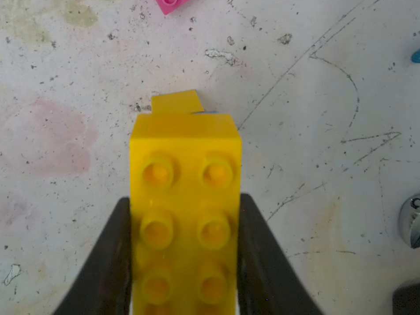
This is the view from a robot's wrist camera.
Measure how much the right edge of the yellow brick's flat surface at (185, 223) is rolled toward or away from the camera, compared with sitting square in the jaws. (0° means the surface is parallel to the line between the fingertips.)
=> away from the camera by 3°
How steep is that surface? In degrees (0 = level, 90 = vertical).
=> 9°
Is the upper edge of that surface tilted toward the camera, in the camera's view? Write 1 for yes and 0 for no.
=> 1
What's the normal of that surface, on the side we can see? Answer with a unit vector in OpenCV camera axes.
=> (0.14, 0.36, -0.92)
